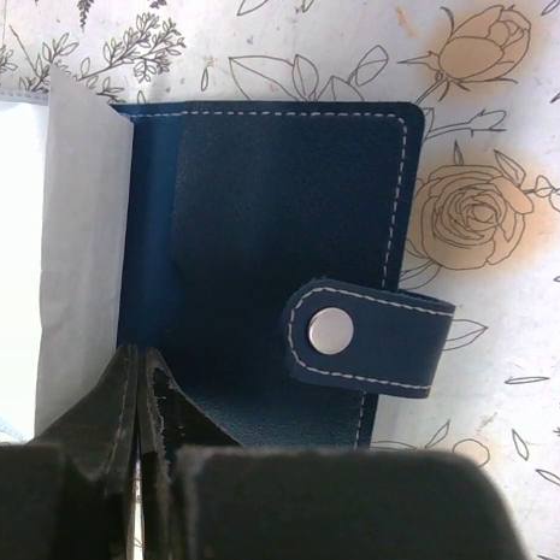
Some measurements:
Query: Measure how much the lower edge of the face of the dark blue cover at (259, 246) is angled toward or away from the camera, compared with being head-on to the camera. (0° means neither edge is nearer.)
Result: away by 2°
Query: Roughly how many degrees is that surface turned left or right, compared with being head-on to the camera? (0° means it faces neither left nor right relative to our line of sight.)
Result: left by 8°
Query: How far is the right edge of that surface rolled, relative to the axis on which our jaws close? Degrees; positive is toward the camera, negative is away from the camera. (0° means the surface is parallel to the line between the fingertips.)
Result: 20
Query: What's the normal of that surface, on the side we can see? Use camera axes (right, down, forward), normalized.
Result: x=-0.10, y=0.10, z=-0.99
